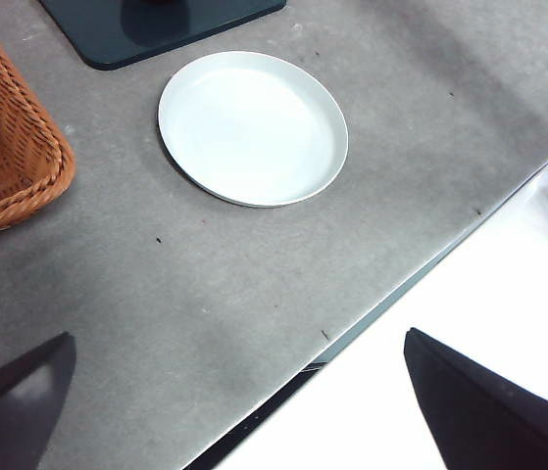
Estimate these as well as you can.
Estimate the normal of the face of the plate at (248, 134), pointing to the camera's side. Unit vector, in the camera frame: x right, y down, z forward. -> (0.24, -0.43, -0.87)
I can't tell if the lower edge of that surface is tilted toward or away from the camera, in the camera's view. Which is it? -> toward
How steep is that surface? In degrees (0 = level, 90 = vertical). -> 1°
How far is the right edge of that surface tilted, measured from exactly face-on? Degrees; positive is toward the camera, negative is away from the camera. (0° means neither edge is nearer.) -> -14
